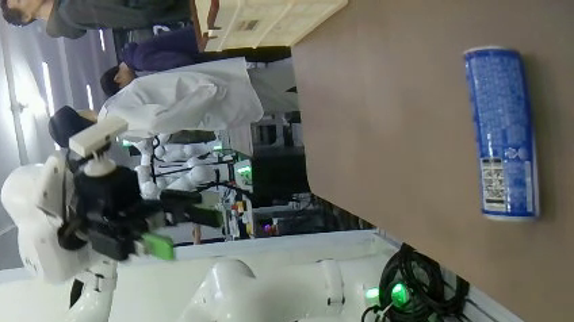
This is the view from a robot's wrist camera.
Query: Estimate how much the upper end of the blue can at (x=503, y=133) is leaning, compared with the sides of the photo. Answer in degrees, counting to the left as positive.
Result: 5
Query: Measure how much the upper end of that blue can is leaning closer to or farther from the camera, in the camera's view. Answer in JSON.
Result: {"direction": "farther", "degrees": 2}
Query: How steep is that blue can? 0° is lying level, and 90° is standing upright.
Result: 0°
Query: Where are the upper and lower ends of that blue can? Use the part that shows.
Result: (x=491, y=47) and (x=508, y=219)
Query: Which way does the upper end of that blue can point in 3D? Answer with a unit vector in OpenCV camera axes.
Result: [-0.10, -1.00, 0.00]
